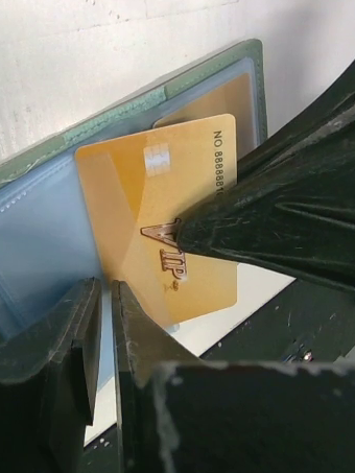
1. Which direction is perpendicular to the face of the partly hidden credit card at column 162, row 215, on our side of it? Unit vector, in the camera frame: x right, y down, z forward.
(0.28, 0.46, -0.84)
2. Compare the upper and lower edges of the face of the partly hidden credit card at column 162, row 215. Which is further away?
lower
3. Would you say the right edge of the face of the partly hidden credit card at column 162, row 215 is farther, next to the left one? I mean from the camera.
yes
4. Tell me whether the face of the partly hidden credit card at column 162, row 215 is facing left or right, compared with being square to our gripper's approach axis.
right
